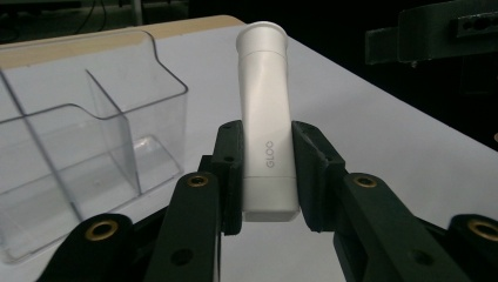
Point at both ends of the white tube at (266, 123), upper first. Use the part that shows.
(259, 21) and (273, 221)
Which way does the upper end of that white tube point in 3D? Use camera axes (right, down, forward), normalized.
(-0.05, -0.95, 0.31)
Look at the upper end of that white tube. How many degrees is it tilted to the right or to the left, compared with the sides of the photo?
4° left
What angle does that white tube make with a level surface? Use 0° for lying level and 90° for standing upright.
26°
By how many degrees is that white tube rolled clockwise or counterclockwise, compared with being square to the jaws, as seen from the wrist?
3° CCW
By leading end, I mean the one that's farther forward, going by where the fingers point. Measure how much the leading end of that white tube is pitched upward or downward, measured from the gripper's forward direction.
55° up
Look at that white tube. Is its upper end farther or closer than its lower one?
farther
